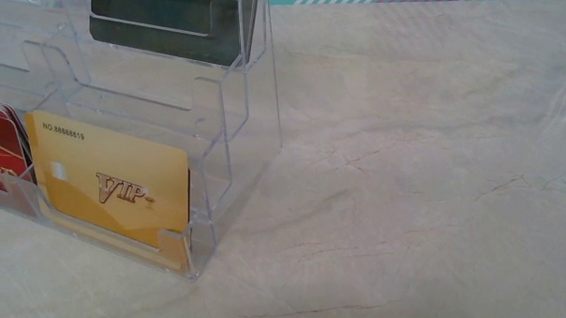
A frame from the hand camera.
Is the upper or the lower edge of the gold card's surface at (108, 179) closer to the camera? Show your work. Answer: Normal (right, down, forward): x=-0.39, y=0.26, z=-0.88
Result: The upper edge.
